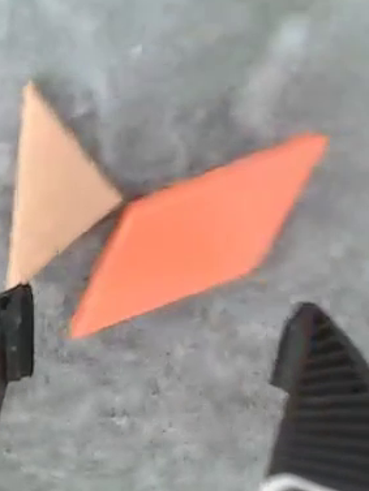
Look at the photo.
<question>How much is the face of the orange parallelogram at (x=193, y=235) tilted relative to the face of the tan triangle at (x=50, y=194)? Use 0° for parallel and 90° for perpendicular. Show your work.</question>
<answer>Normal (right, down, forward): [0.28, 0.36, -0.89]
Other normal: [0.18, 0.29, -0.94]
Result: 7°.</answer>
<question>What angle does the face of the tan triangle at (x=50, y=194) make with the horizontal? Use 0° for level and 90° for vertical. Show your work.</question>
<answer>Normal (right, down, forward): [0.18, 0.29, -0.94]
Up: [0.23, 0.28, -0.93]
Result: 3°.</answer>
